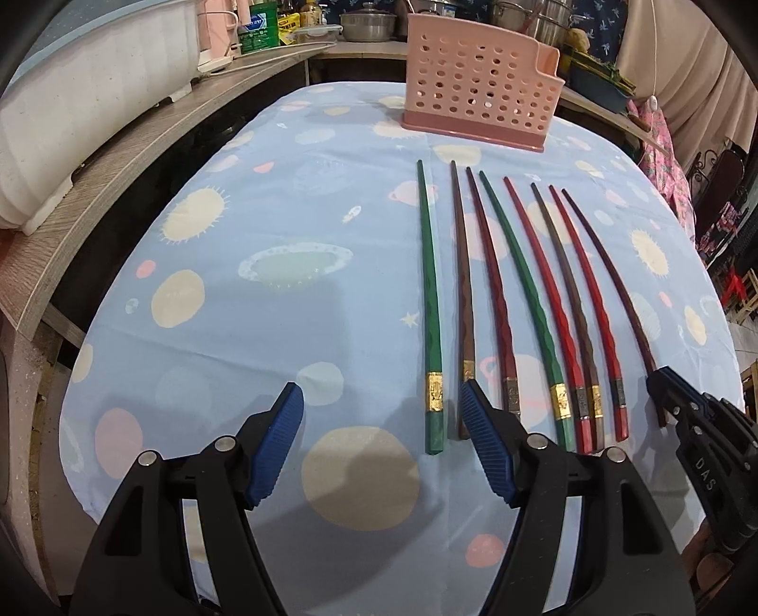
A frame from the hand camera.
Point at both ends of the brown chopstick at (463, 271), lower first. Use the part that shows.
(467, 382) and (452, 161)
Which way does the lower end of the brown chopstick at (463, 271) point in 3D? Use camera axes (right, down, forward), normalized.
[-0.12, 0.85, -0.52]
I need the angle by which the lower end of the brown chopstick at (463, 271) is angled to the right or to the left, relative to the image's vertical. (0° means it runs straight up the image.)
Right by 4 deg.
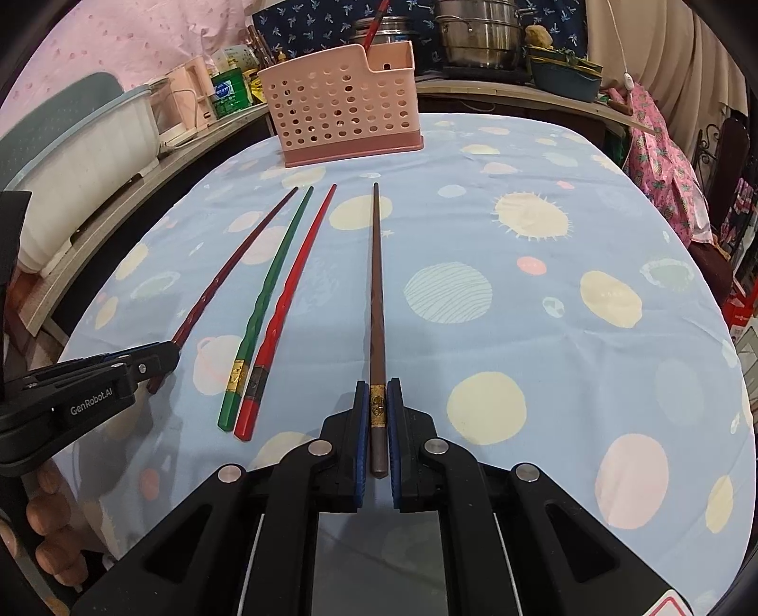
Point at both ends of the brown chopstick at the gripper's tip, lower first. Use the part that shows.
(378, 478) and (376, 183)
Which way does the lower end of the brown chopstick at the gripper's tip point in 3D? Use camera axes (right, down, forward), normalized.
[0.01, 0.73, -0.69]
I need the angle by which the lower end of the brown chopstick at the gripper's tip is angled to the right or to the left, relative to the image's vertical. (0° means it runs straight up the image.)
Right by 1 deg.
